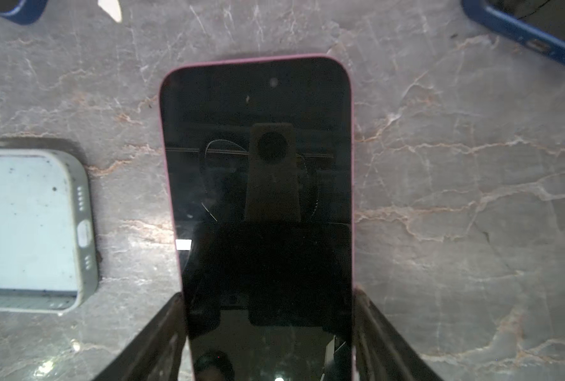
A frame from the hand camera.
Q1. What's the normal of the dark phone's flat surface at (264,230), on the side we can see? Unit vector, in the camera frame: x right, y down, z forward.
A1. x=0.02, y=0.13, z=-0.99

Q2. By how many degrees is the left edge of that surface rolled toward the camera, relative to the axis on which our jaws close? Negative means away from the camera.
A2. -3

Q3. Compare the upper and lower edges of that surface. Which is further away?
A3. lower

